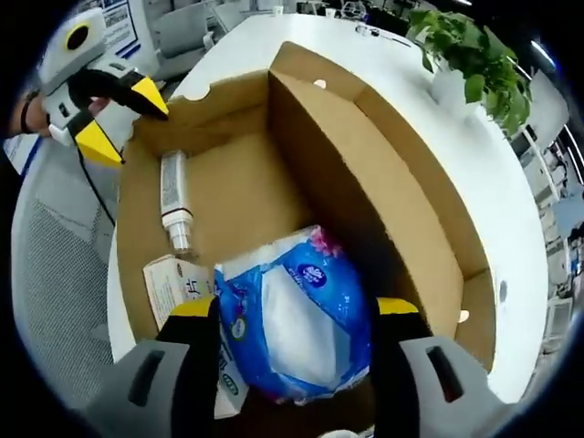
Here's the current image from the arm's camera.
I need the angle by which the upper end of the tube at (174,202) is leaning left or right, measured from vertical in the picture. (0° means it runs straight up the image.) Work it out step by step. Ends: upper (173,151); lower (182,252)
Result: left by 5 degrees
